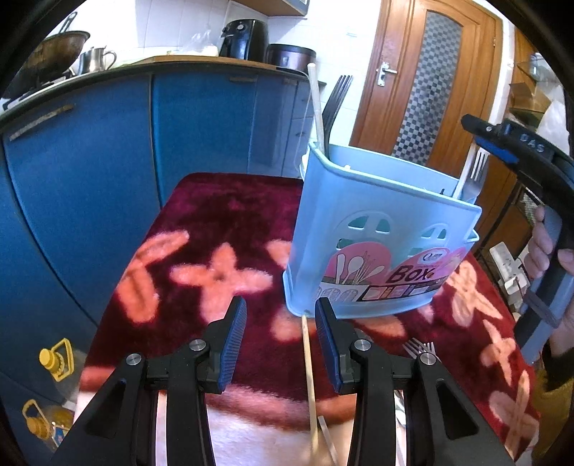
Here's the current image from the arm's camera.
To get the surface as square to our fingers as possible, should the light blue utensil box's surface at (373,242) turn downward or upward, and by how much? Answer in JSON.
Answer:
{"turn": "up", "degrees": 25}
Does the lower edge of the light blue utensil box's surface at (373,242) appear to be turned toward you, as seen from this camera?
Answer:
No
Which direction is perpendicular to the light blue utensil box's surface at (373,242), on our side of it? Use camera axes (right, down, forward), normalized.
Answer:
[0.00, 0.60, -0.80]
